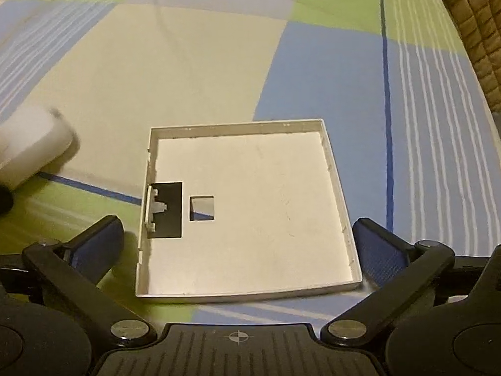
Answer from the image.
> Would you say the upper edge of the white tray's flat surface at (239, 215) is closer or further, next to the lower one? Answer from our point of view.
Further
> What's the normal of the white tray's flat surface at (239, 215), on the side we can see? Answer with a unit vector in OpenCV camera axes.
(0.01, -0.55, -0.83)
